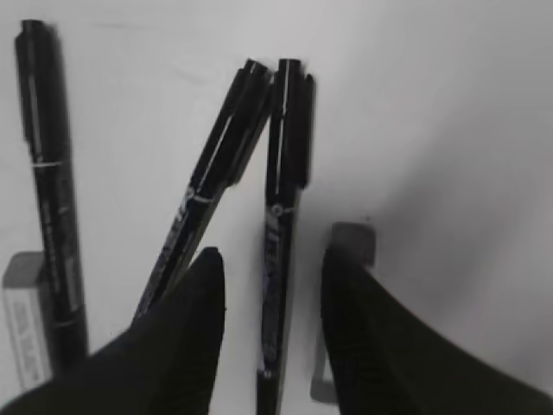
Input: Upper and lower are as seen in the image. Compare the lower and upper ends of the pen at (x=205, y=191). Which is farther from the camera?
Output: the lower end
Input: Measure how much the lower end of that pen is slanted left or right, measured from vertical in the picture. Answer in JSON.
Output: {"direction": "left", "degrees": 27}
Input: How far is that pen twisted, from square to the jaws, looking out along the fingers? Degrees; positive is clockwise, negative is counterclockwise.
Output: 28
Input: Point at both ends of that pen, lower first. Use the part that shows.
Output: (x=140, y=321) and (x=267, y=67)
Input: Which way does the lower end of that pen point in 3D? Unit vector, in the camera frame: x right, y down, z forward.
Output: (-0.47, 0.84, 0.26)
